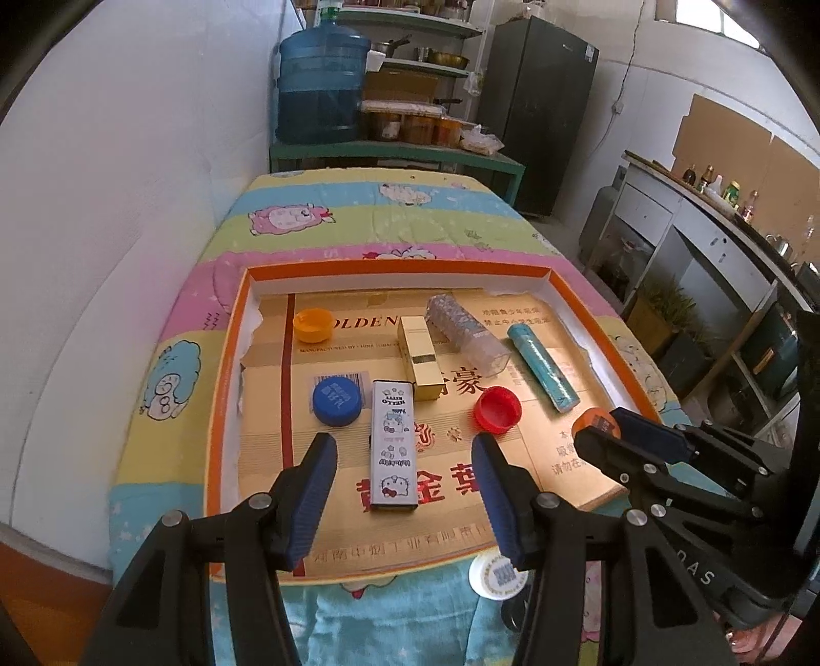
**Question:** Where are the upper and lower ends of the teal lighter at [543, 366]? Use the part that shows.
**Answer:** [513, 324] and [571, 410]

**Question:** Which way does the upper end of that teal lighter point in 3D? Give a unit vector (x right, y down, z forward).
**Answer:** x=-0.36, y=-0.72, z=0.60

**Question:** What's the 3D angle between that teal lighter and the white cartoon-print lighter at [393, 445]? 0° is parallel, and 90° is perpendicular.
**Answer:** 19°

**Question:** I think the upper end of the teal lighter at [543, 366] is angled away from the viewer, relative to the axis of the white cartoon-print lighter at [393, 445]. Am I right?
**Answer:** nope

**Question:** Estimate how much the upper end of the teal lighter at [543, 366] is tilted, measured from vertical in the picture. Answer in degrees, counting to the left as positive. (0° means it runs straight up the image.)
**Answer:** 34

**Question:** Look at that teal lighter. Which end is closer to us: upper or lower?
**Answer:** the lower end

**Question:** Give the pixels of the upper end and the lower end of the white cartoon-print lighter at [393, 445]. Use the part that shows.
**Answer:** [392, 380] and [394, 509]

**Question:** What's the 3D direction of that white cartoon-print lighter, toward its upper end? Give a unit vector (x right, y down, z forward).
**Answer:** x=-0.04, y=-0.73, z=0.68

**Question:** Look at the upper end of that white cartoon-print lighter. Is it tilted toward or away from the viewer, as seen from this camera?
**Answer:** away from the viewer

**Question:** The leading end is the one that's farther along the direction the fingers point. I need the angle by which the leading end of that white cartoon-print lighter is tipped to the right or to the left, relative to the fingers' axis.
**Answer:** to the left by 2°

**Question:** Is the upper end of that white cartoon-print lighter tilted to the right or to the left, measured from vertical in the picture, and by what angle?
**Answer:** to the left by 1°

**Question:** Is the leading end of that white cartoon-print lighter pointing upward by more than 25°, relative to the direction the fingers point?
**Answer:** yep

